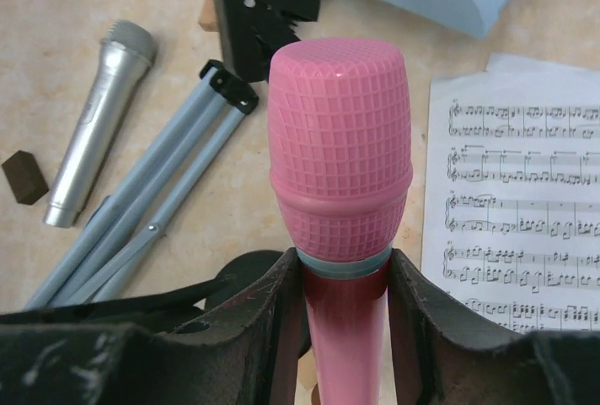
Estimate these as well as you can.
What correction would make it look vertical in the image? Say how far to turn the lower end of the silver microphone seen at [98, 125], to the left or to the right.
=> turn it 23 degrees right
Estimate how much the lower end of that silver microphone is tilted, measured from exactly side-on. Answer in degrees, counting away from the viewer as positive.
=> -1
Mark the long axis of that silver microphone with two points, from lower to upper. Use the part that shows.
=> [55, 226] and [139, 26]
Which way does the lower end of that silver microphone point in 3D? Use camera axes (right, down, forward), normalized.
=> [-0.35, 0.94, -0.01]
